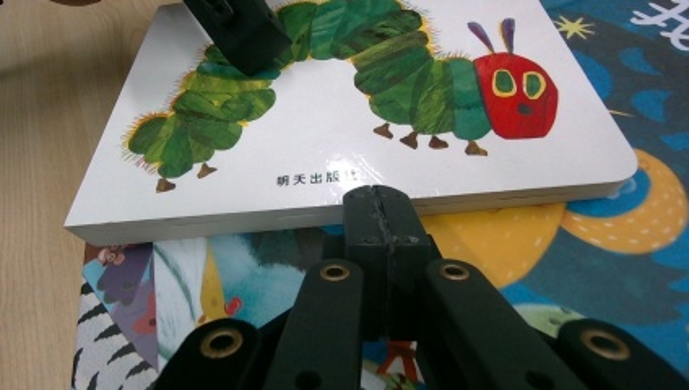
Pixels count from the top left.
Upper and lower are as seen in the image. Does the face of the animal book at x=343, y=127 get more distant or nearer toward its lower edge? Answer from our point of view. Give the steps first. Normal (right, down, forward): (-0.10, -0.50, -0.86)
Result: nearer
